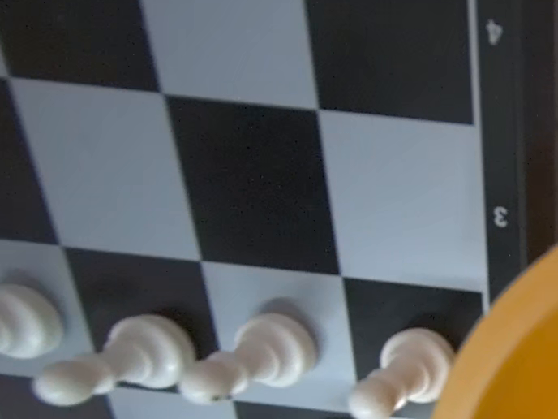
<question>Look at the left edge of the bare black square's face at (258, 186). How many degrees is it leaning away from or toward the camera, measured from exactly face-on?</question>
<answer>40° away.</answer>
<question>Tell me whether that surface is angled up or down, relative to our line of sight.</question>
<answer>Down.</answer>
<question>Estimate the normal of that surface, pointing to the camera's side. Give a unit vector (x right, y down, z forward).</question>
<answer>[-0.62, 0.16, -0.77]</answer>
